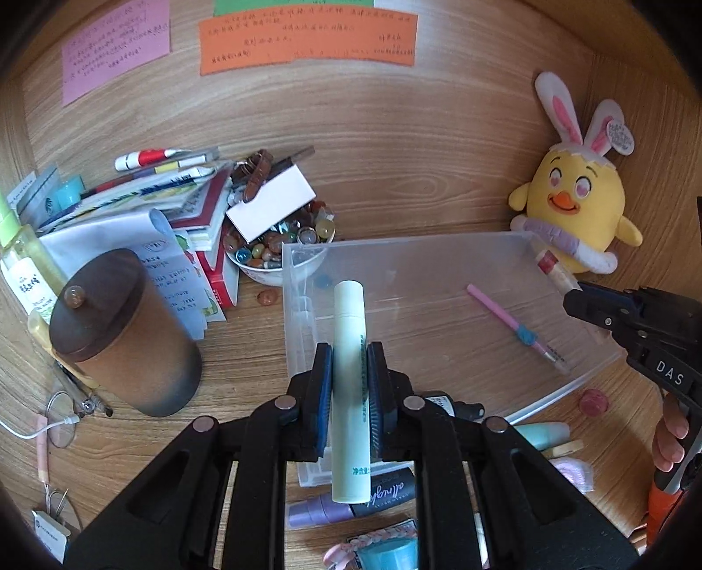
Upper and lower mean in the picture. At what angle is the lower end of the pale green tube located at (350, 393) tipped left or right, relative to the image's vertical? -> 0 deg.
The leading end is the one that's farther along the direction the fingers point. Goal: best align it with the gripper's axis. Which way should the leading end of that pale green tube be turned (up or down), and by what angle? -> Turn it 41 deg down.
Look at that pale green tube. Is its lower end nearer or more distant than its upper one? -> Nearer.
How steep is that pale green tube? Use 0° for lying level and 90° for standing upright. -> 10 deg.
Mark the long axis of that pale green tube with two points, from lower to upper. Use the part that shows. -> (350, 504) and (350, 280)
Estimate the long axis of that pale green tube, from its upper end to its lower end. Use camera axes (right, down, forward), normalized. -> x=0.00, y=0.84, z=-0.55
